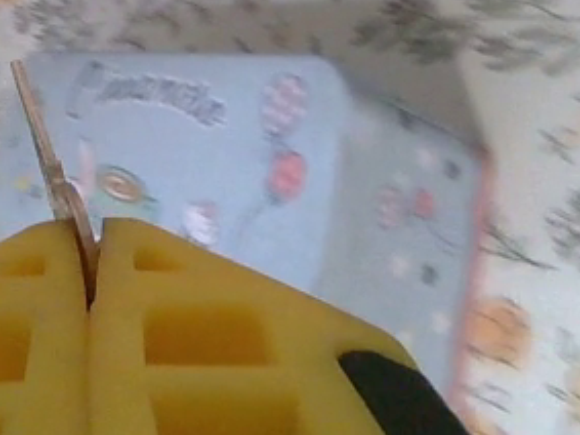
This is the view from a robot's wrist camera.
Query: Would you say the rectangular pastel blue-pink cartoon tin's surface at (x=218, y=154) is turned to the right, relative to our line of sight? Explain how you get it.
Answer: Normal (right, down, forward): x=-0.64, y=-0.17, z=-0.75
Result: No
